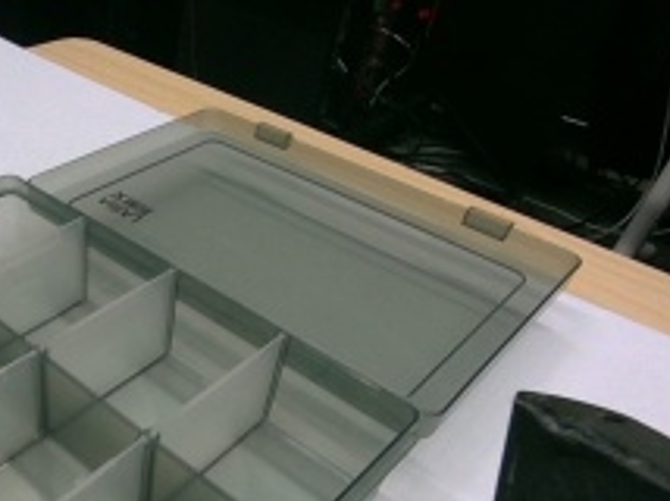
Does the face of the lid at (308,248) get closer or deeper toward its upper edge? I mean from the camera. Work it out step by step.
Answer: Normal (right, down, forward): [0.20, -0.82, -0.53]
Result: Deeper
